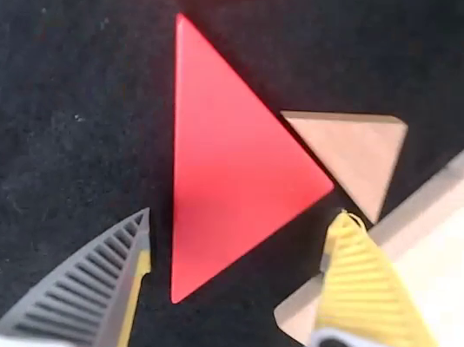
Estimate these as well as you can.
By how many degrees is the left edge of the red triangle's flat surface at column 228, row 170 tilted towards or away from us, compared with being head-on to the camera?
8° towards us
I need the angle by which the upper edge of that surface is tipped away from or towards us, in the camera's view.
25° towards us
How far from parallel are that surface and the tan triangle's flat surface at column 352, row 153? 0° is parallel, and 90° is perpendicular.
3°
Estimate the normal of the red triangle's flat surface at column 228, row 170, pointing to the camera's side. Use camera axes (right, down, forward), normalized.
(0.13, 0.43, -0.89)
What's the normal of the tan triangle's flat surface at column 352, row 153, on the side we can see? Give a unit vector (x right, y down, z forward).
(0.11, 0.47, -0.88)
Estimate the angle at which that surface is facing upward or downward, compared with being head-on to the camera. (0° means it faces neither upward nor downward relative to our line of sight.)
27° downward
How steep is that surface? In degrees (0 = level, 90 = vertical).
3°
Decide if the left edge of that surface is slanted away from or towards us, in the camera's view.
towards us
